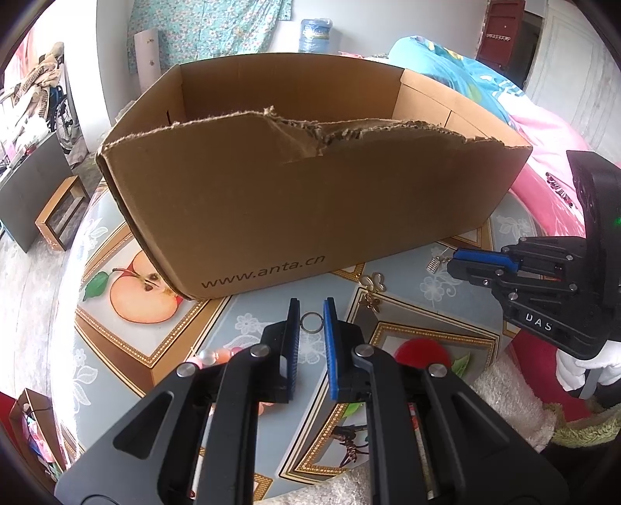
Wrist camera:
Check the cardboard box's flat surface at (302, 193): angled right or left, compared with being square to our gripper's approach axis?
Right
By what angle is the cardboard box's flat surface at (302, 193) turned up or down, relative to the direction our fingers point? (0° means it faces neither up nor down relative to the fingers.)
41° down
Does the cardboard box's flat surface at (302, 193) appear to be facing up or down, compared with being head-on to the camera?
Down
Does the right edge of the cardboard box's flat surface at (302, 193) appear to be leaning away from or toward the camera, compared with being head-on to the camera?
Away from the camera
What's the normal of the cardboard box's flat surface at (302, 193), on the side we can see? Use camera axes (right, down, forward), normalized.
[0.32, 0.80, -0.51]
